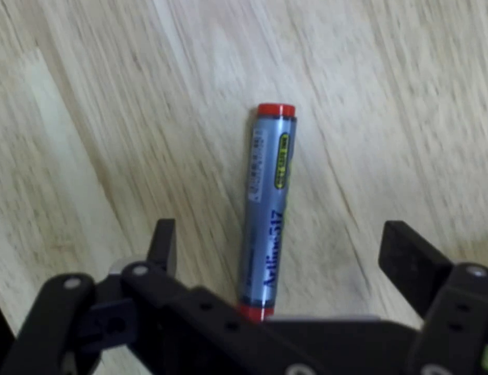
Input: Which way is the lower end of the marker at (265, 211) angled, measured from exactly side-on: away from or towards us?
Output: away
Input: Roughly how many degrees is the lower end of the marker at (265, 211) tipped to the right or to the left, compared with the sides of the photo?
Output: 4° left
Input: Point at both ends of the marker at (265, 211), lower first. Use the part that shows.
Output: (256, 321) and (273, 103)
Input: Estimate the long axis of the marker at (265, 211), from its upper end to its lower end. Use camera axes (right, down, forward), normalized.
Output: [-0.06, 0.99, 0.14]
